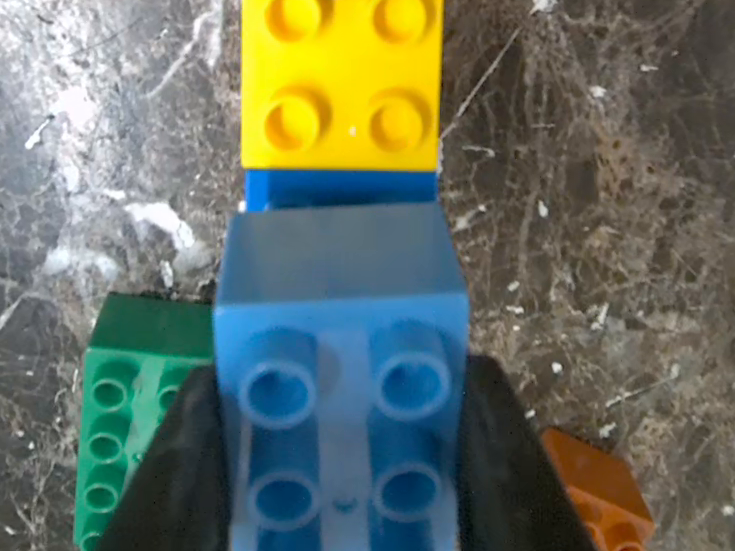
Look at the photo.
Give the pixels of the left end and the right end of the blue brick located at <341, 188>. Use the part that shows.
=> <244, 190> and <437, 186>
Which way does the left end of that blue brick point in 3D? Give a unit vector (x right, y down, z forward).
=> [-1.00, 0.02, -0.05]
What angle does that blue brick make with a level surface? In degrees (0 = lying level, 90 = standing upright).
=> 2 deg
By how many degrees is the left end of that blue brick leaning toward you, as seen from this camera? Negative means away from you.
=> 1
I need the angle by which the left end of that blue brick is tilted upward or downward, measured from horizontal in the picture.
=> 1 deg downward
